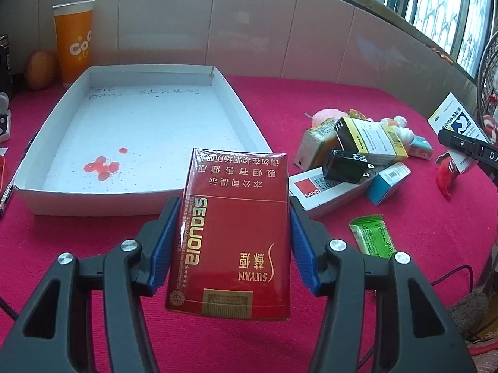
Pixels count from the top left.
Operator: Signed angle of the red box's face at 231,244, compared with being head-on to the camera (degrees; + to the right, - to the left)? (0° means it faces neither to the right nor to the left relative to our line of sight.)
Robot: 1
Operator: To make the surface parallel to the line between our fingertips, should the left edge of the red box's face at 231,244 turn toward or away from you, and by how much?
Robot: 0°
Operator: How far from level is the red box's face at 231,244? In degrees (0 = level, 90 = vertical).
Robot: 18°
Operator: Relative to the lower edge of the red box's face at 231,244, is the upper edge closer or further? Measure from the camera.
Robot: further
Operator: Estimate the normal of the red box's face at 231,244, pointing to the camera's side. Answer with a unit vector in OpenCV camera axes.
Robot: x=0.07, y=-0.46, z=-0.89
